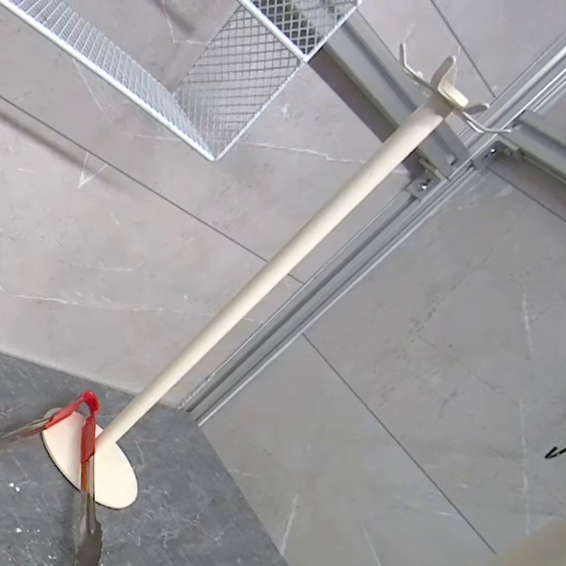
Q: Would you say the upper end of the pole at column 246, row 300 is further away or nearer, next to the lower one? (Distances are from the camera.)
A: nearer
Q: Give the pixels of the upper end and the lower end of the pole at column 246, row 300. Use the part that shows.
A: column 459, row 85 and column 97, row 449
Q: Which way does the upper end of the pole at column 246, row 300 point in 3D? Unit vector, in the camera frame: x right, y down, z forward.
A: (0.69, -0.70, -0.17)
